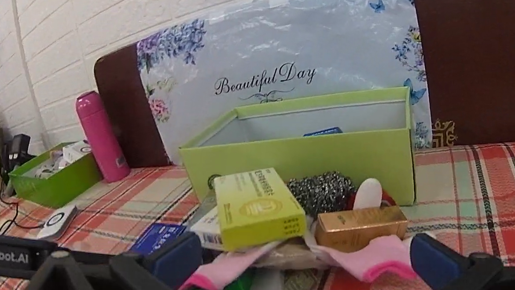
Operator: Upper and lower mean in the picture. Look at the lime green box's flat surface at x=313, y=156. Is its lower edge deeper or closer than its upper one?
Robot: Deeper
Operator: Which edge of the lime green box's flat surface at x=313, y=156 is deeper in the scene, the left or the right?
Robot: Left
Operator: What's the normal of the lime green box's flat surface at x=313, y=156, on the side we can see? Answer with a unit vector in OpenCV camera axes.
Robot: (-0.40, 0.43, -0.81)
